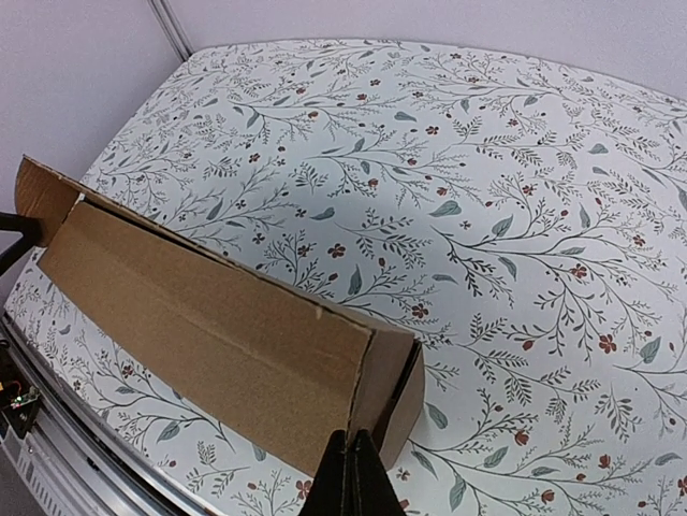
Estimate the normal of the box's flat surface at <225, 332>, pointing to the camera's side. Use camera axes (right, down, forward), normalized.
[-0.27, -0.31, -0.91]
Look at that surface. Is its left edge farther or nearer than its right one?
Farther.
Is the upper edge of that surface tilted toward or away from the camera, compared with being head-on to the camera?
Away from the camera.
